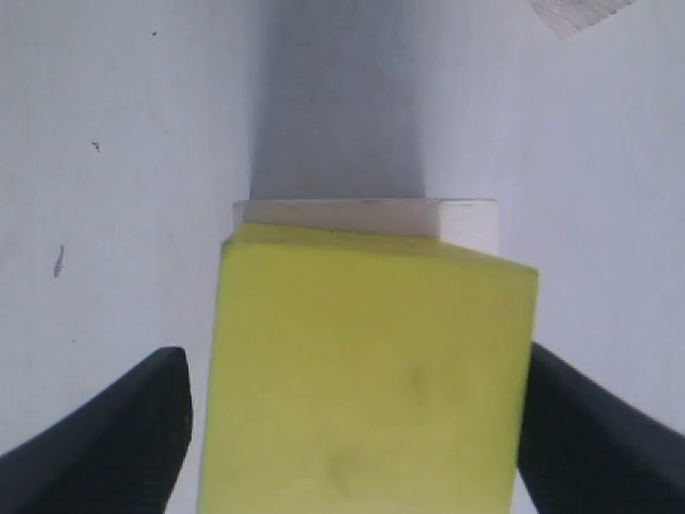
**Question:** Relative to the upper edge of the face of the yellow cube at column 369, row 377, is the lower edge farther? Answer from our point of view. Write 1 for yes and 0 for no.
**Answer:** 1

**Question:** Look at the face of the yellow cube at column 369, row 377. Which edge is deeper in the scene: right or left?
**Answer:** right

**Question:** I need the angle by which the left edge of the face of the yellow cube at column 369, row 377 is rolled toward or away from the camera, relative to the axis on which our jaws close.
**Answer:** 6 deg toward

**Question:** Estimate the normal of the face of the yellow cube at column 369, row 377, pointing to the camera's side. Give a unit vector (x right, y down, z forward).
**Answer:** x=0.12, y=0.10, z=-0.99

